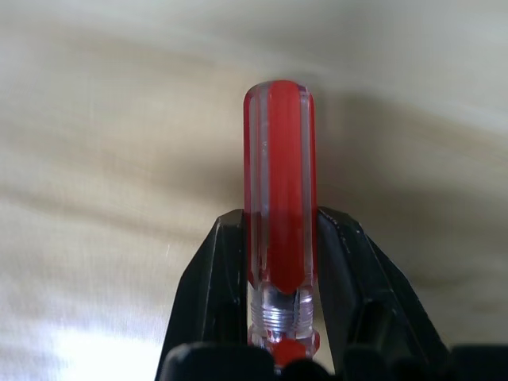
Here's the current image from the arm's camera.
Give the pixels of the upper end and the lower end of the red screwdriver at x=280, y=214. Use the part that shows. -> x=276, y=81 and x=283, y=356
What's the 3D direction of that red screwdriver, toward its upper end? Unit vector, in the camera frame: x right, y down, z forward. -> x=-0.03, y=-1.00, z=0.01
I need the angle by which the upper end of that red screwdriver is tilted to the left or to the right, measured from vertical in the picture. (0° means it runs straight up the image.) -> left by 1°
